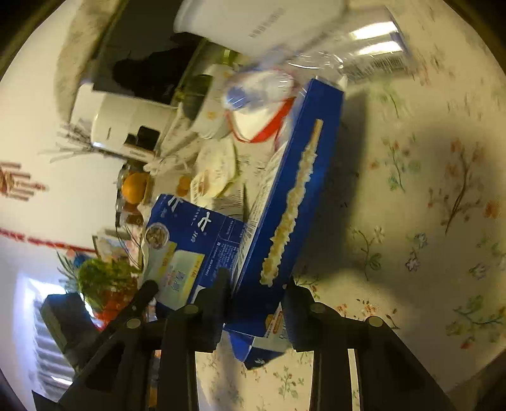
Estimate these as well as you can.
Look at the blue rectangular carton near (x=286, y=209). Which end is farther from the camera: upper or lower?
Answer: Upper.
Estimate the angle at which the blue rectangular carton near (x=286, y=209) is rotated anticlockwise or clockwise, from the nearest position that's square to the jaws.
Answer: Clockwise by 21°.
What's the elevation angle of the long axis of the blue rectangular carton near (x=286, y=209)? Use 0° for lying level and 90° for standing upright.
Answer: 8°.
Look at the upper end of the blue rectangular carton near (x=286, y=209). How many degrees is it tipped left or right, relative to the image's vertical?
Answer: Right by 19°.
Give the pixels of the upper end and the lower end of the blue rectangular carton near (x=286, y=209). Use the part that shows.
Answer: (x=326, y=82) and (x=238, y=335)
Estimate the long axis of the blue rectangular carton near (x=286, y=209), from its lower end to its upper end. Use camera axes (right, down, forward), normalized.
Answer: [0.34, -0.93, 0.10]
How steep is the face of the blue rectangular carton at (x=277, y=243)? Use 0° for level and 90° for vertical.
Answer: 56°.
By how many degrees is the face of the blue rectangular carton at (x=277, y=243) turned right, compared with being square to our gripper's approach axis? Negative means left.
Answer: 0
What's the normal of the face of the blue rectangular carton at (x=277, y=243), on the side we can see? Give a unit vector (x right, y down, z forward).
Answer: [0.00, -0.10, -1.00]
